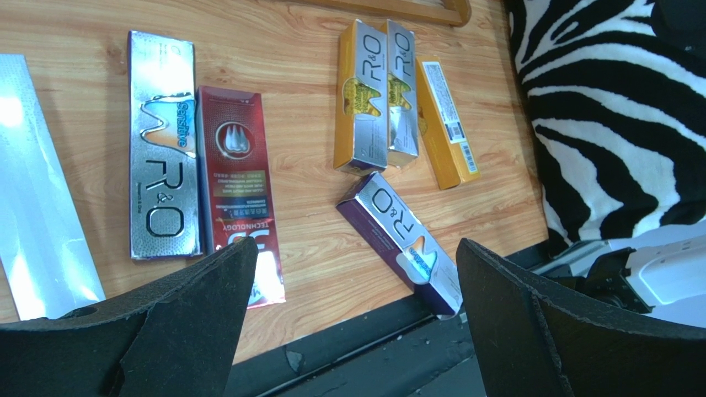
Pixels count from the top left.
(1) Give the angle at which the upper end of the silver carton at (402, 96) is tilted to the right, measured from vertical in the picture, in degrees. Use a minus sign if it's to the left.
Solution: -2
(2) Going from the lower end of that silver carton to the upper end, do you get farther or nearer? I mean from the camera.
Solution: Farther
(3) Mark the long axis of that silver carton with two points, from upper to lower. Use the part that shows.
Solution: (399, 18) and (404, 166)
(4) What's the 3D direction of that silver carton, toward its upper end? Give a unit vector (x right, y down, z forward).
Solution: [0.01, -0.96, 0.27]
